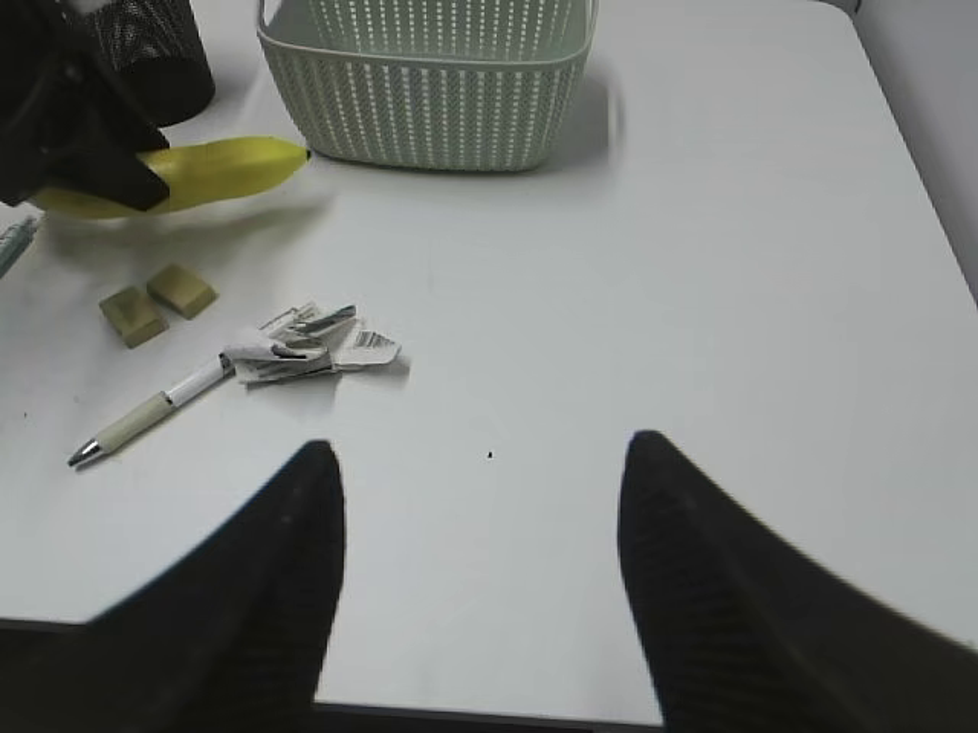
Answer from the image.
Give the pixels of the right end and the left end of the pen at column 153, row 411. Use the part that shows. column 230, row 361 and column 69, row 466
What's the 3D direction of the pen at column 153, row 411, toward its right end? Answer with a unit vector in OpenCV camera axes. (0.67, -0.56, 0.49)
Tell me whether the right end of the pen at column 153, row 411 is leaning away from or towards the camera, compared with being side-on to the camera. away
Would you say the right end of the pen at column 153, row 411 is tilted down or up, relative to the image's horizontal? up
